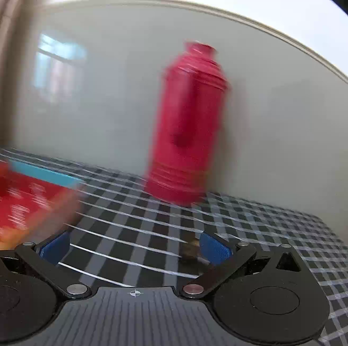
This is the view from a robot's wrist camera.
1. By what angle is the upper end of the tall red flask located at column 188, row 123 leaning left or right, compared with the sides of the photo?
10 deg right
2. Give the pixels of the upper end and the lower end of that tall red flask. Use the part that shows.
column 199, row 42 and column 171, row 204
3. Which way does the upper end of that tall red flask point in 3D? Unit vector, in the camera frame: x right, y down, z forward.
(0.19, -0.93, -0.31)
